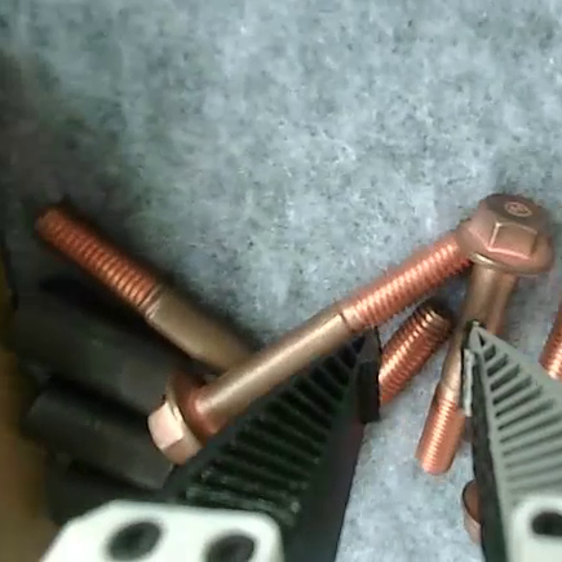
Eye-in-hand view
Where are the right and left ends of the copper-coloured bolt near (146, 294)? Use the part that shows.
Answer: (239, 366) and (42, 214)
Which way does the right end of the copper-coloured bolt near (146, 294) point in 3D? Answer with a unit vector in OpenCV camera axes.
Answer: x=0.75, y=0.65, z=0.12
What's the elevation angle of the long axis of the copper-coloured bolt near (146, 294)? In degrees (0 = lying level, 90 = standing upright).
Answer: 3°
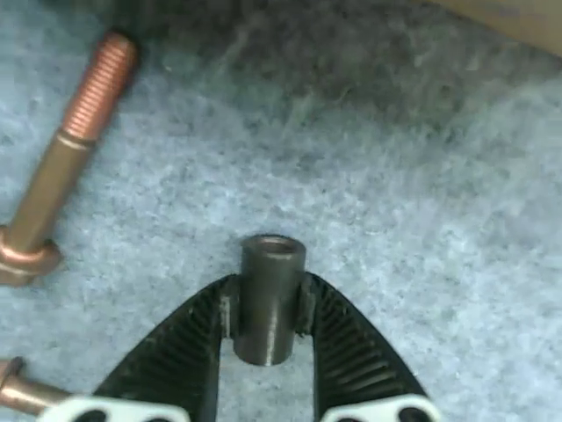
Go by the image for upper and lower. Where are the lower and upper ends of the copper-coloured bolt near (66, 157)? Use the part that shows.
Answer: (7, 285) and (124, 36)
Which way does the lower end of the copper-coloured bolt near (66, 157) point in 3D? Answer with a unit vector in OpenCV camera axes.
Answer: x=-0.54, y=0.80, z=0.27
